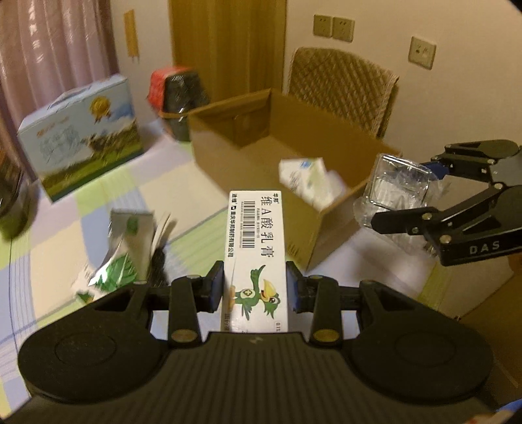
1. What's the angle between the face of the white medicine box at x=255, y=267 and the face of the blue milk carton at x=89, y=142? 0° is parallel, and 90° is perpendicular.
85°
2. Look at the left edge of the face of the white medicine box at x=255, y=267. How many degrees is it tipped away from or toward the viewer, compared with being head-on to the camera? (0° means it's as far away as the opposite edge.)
3° away from the viewer
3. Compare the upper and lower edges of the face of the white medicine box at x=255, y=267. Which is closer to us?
the lower edge
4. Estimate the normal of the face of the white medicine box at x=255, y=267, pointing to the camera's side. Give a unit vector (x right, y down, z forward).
[-0.04, -0.56, -0.83]
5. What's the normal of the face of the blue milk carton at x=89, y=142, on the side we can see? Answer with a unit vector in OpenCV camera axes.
[0.70, 0.52, -0.49]
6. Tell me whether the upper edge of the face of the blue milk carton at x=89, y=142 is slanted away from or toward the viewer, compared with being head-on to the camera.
toward the viewer
